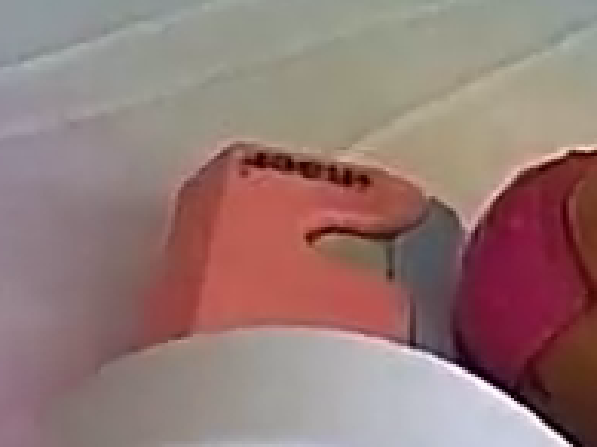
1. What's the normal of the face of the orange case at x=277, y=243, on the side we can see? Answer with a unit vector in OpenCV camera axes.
[0.21, -0.82, -0.53]
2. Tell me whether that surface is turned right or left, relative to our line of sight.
right
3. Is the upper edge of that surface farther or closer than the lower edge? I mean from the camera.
farther
